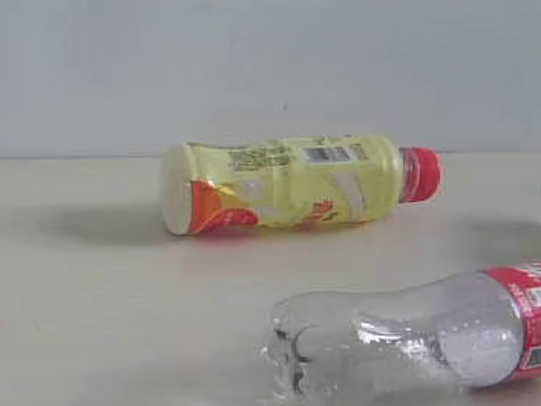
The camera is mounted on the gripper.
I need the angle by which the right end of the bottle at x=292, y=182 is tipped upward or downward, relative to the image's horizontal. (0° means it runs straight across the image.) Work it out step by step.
Ends: right x=439, y=173; left x=160, y=190
Result: upward by 3 degrees
